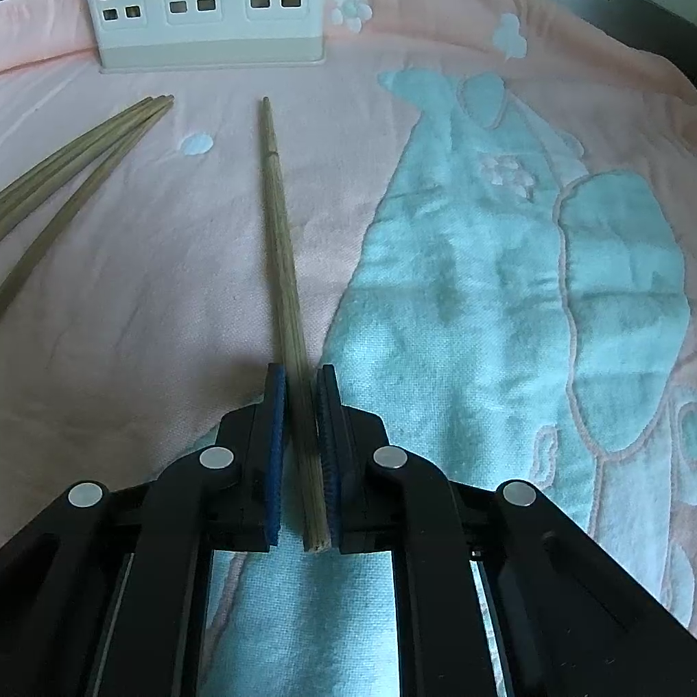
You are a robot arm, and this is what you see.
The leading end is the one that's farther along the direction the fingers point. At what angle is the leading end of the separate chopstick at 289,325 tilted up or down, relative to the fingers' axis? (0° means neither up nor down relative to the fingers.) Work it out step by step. Ends: upper 261,97; lower 320,551
Axis, lower to upper (right, down, forward): (-0.19, -0.85, 0.50)
Fingers: (-0.12, -0.43, 0.90)
Result: 33° up
